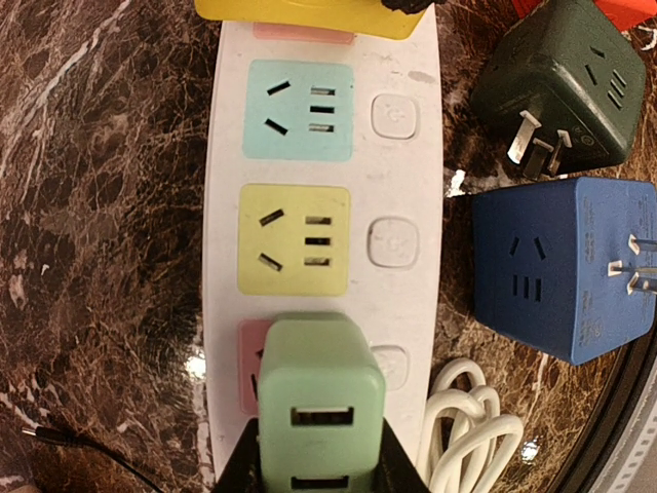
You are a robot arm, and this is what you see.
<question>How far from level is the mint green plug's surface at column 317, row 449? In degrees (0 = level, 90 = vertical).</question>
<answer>3 degrees.</answer>
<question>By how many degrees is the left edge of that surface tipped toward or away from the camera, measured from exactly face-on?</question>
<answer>3 degrees toward the camera.</answer>
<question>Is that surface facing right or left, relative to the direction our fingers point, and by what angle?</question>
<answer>4 degrees right.</answer>
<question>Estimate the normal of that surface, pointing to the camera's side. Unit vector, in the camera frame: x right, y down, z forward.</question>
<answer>x=0.07, y=0.02, z=-1.00</answer>
